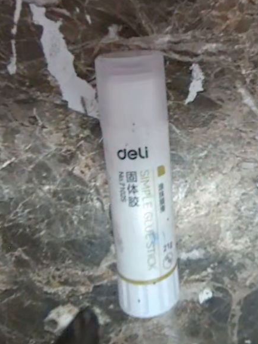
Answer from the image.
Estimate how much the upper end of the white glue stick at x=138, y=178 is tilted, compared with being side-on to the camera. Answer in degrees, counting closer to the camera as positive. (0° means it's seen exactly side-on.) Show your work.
Ends: upper x=127, y=51; lower x=149, y=317
Axis, lower to upper (right, down, forward): (-0.10, -0.93, -0.35)
Result: 24
